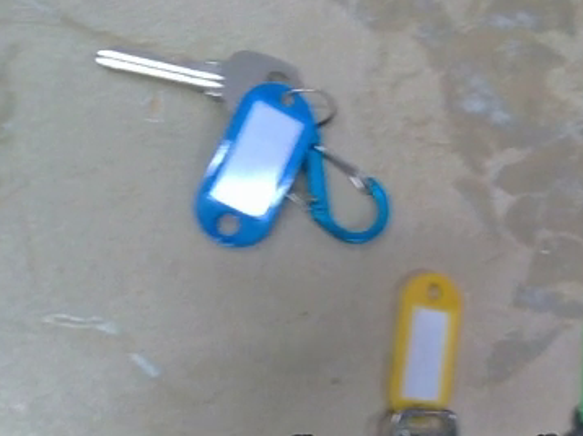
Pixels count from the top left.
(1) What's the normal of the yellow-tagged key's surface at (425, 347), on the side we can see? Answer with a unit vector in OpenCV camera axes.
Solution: x=0.21, y=-0.19, z=-0.96
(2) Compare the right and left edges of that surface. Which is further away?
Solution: The right edge
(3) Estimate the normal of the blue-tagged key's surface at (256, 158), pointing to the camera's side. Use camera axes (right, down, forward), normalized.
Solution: x=0.00, y=-0.05, z=-1.00
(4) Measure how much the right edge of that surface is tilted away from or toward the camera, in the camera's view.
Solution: Toward the camera by 3°
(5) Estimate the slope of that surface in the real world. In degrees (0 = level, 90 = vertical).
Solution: 14°
